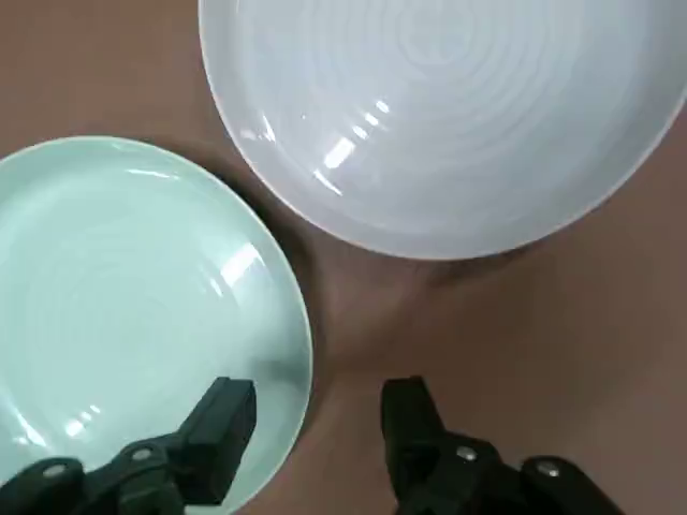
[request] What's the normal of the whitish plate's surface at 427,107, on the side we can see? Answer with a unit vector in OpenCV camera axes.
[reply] (-0.12, 0.10, -0.99)
